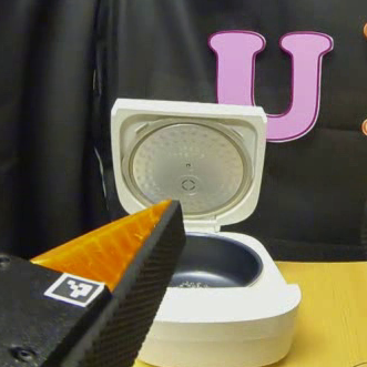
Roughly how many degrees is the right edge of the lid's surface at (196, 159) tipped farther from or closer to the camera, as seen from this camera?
0 degrees
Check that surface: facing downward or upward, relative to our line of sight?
Down
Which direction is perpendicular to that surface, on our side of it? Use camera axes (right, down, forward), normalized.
x=-0.03, y=0.63, z=-0.78
